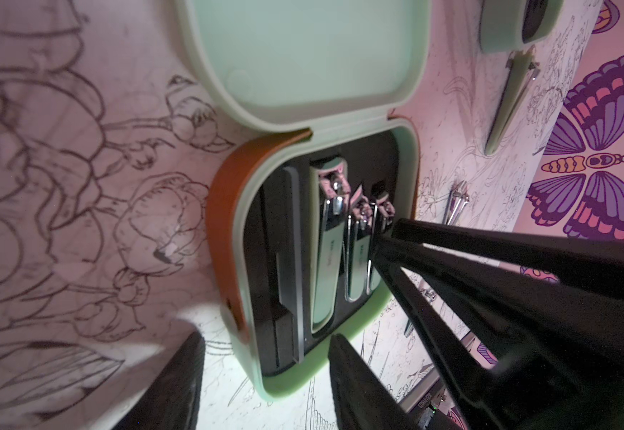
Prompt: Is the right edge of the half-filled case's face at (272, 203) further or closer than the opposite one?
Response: Further.

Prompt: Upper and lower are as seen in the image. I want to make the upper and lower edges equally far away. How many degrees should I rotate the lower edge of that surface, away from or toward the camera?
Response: Turn it toward the camera by 19°.

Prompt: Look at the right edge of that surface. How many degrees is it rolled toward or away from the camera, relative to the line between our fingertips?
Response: Away by 32°.

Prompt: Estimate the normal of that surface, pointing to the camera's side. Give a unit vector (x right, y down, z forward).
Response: [0.67, 0.30, -0.68]

